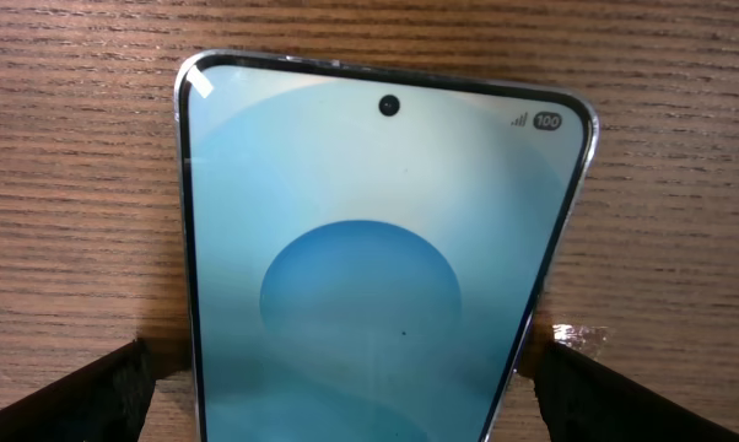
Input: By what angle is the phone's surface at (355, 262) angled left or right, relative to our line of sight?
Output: 0°.
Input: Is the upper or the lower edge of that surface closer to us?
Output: The upper edge.
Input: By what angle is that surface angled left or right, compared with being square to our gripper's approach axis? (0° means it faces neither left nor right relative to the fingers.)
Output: 0°.
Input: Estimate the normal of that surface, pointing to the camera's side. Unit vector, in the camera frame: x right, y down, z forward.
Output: (0.03, 0.41, -0.91)
